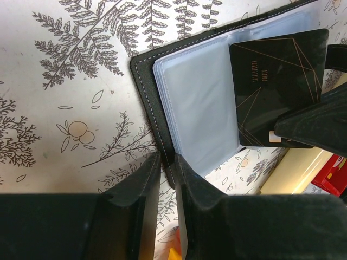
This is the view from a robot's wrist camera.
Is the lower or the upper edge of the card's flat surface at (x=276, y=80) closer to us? upper
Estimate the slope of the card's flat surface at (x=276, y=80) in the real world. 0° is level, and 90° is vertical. 53 degrees
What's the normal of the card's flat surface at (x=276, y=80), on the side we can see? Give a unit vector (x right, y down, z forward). x=-0.40, y=0.57, z=-0.72
